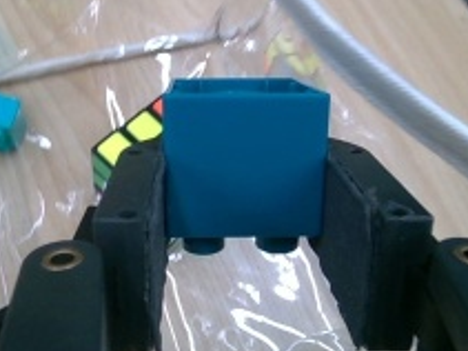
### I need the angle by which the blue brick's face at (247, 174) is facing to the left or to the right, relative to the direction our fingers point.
0°

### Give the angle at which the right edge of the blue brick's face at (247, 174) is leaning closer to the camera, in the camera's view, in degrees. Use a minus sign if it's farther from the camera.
-6

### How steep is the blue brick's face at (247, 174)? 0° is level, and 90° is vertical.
41°

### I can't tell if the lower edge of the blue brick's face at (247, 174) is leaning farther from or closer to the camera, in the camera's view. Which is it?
farther

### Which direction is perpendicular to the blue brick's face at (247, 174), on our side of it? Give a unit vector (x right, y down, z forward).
x=0.07, y=0.27, z=-0.96

